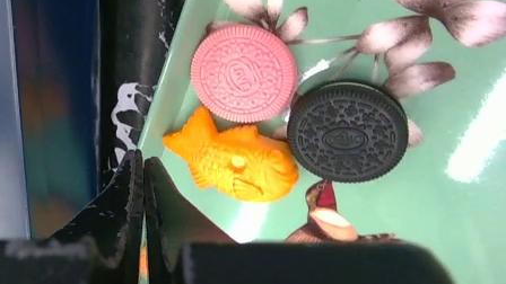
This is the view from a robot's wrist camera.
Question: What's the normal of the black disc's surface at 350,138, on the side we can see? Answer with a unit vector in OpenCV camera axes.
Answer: [-0.16, 0.49, -0.86]

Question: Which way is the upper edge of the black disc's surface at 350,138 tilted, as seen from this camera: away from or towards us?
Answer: Towards us.

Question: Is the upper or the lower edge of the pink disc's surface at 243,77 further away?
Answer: The lower edge.

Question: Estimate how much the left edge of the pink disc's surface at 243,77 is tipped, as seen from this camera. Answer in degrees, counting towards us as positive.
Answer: -10

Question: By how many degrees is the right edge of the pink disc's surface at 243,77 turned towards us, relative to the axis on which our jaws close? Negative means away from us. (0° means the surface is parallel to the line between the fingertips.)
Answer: 20

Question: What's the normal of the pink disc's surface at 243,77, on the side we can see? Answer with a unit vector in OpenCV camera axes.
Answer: [-0.15, 0.49, -0.86]

